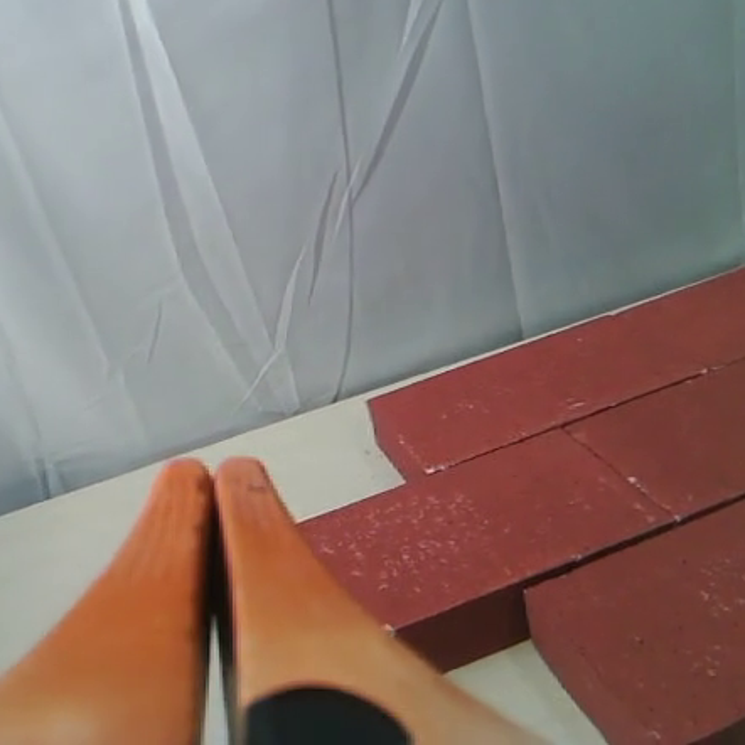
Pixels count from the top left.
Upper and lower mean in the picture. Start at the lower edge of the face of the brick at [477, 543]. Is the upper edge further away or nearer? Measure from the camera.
Further away
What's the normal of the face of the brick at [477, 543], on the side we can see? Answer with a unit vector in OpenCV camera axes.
x=-0.17, y=-0.84, z=-0.52
